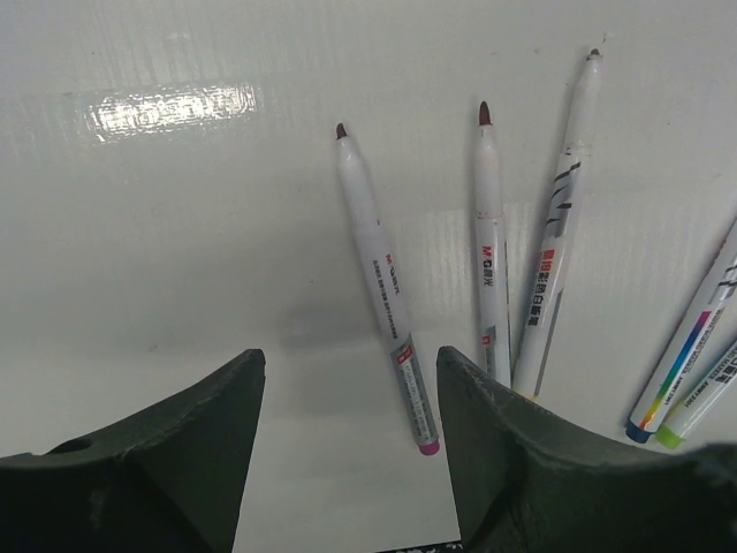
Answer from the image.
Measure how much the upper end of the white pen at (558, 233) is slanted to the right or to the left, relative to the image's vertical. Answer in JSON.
{"direction": "right", "degrees": 12}
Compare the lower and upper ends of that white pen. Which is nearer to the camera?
upper
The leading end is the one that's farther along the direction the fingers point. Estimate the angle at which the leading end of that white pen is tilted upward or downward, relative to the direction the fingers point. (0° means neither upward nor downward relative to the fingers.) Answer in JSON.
{"direction": "up", "degrees": 63}
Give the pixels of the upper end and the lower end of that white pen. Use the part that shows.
(596, 50) and (523, 397)
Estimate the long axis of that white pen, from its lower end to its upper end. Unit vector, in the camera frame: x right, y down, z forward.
[0.06, -0.94, -0.34]
